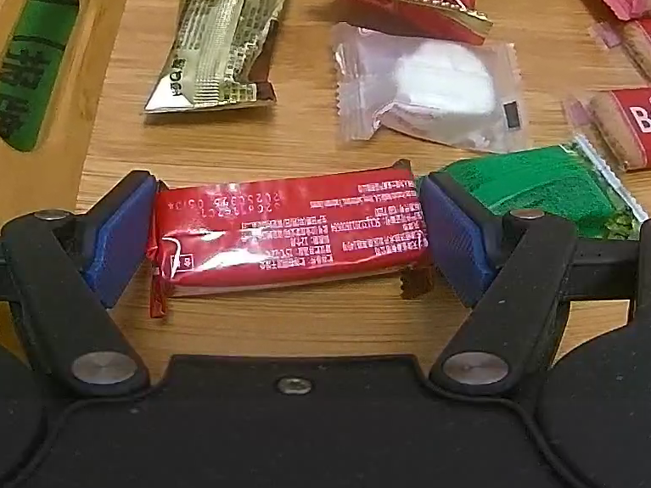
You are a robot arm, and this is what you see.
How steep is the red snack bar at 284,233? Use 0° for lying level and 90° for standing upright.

2°

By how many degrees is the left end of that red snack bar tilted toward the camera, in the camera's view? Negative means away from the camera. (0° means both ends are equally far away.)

7

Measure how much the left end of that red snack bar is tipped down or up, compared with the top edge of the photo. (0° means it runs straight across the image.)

down by 7°

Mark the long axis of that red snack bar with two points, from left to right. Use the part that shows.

144,248 and 423,212

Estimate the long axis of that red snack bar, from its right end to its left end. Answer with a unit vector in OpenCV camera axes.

(-0.97, 0.14, -0.18)

